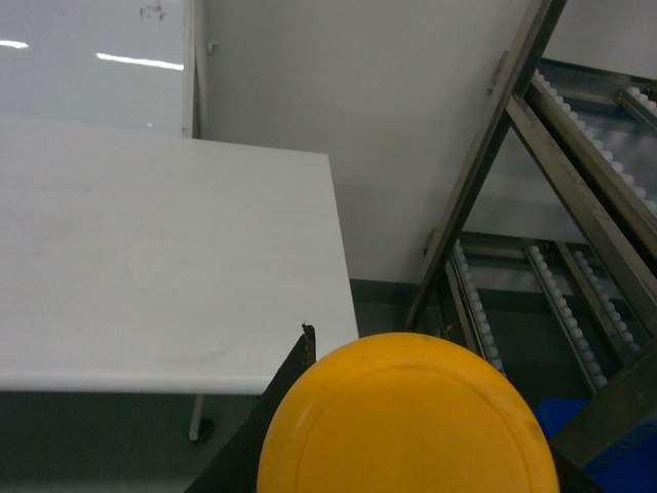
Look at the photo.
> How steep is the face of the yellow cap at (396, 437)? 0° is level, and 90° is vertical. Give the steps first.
Normal (right, down, forward): [-0.08, -0.49, -0.87]
Up: [0.17, -0.77, -0.62]
Result: 26°
